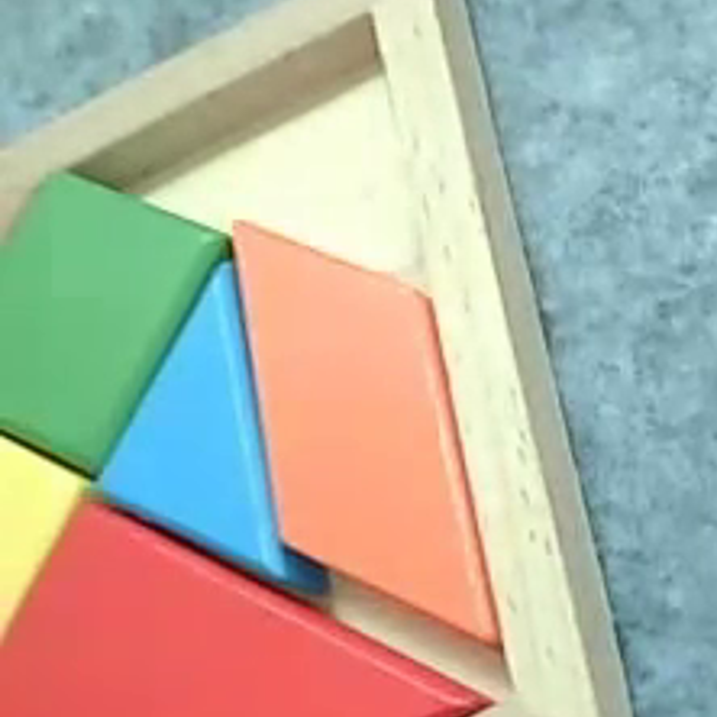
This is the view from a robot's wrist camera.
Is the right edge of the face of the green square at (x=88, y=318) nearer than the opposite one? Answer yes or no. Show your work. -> Normal (right, down, forward): (-0.62, -0.37, -0.70)
Result: Yes.
